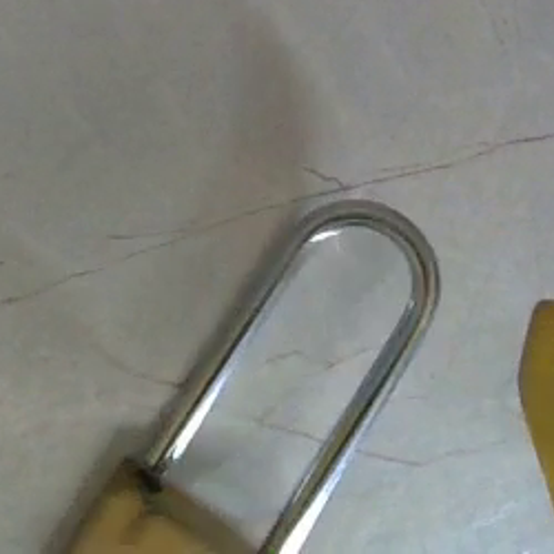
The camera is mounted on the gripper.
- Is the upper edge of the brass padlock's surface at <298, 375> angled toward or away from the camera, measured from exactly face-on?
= toward the camera
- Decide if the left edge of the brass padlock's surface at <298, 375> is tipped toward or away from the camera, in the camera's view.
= toward the camera
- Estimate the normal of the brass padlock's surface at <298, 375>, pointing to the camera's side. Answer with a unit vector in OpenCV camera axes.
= (0.33, 0.37, -0.87)
